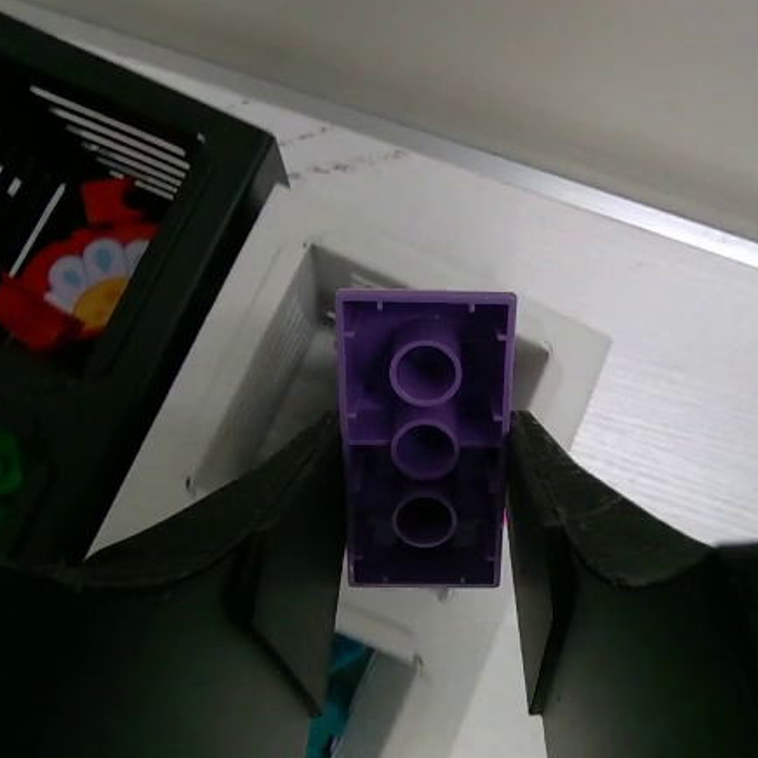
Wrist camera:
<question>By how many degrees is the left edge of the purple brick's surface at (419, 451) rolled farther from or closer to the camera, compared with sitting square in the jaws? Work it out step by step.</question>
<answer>Normal (right, down, forward): [-0.07, 0.33, -0.94]
Line between the fingertips: [0.99, -0.01, -0.11]
Result: closer by 2 deg</answer>
